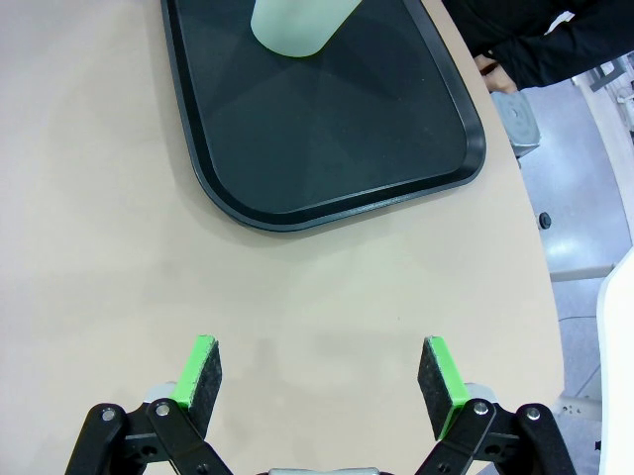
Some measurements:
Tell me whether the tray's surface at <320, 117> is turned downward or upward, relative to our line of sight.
Up.

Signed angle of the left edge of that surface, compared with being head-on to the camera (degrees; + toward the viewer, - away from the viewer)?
23

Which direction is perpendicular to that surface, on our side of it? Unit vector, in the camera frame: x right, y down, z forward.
[0.34, -0.17, -0.93]

